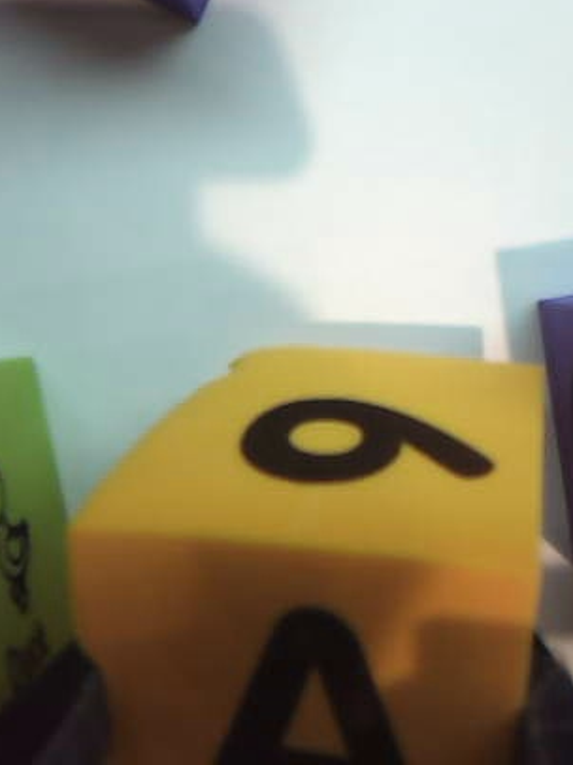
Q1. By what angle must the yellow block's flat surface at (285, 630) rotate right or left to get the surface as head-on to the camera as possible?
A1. turn it right by 15°

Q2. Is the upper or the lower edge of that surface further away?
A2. lower

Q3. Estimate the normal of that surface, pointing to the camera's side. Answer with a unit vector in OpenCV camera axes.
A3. (-0.24, 0.24, -0.94)

